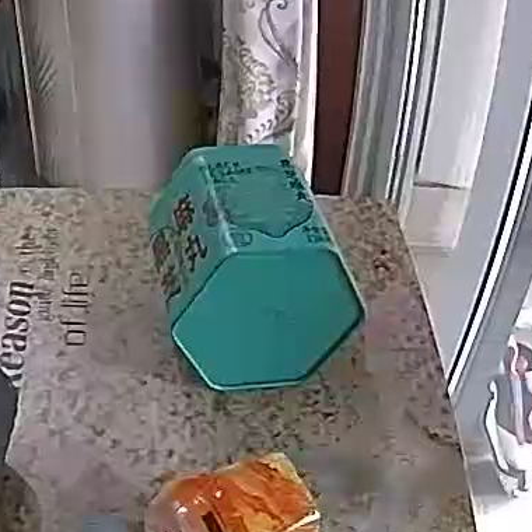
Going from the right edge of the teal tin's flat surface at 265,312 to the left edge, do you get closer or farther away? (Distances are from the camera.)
Closer.
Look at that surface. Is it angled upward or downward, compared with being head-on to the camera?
Down.
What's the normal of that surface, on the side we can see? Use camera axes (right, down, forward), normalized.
x=0.28, y=0.64, z=-0.72
